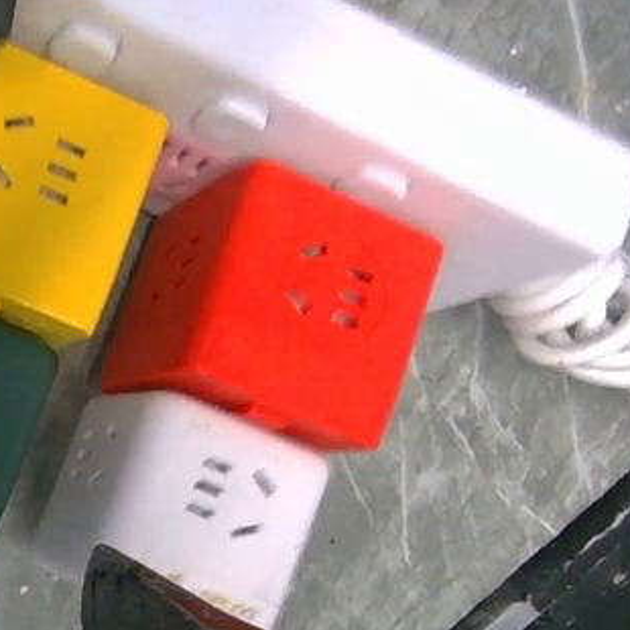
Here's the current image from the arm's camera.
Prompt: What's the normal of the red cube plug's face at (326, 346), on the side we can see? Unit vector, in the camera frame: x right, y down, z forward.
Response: x=0.56, y=-0.09, z=-0.82

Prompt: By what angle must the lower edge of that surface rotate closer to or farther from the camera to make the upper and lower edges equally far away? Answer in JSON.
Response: {"turn": "farther", "degrees": 4}

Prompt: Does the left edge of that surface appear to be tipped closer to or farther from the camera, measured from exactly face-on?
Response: Closer

